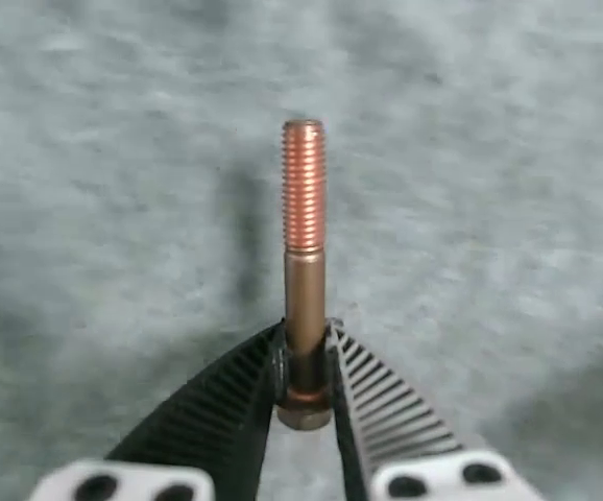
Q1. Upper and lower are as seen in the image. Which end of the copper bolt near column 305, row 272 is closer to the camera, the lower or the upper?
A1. the upper end

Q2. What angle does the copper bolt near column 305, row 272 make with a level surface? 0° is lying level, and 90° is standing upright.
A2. 5 degrees

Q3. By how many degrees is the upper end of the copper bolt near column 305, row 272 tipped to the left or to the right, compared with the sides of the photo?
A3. to the left by 1 degree

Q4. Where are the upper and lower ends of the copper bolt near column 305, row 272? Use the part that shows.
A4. column 303, row 120 and column 308, row 429

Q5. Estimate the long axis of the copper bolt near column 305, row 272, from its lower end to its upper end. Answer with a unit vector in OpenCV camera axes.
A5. (-0.02, -0.94, -0.33)

